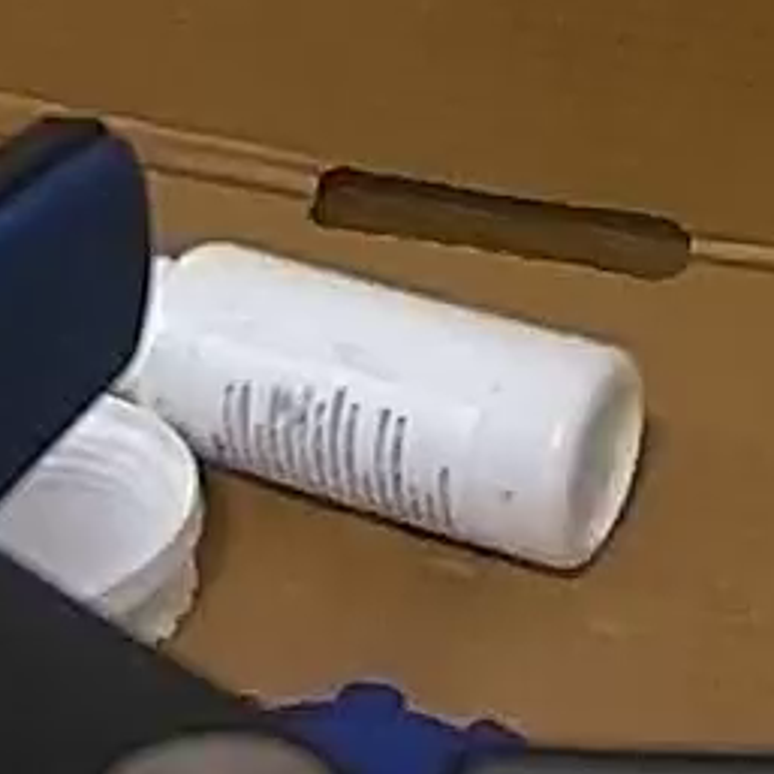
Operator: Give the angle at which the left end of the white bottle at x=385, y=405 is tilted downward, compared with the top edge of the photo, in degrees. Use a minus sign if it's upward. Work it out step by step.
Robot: Ends: left x=143, y=310; right x=629, y=492
Result: -20
